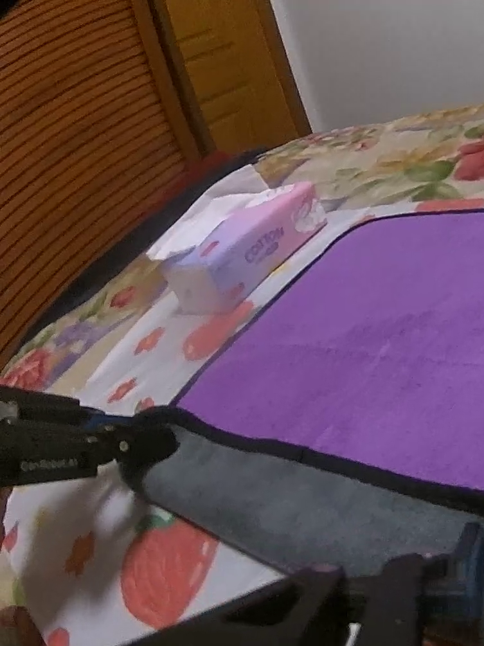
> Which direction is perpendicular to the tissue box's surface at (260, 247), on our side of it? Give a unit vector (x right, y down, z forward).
(0.62, 0.07, -0.78)
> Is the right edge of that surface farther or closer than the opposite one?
farther
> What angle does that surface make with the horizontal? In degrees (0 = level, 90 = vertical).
87 degrees
